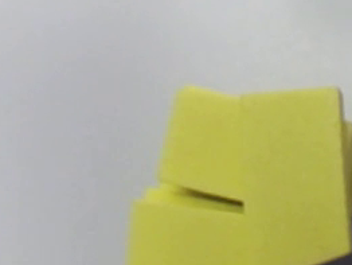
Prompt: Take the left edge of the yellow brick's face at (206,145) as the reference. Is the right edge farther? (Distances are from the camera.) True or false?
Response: false

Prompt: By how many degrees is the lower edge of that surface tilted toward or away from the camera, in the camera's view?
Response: 14° toward

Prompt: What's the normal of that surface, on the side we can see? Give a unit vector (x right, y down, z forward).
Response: (-0.41, -0.25, -0.87)

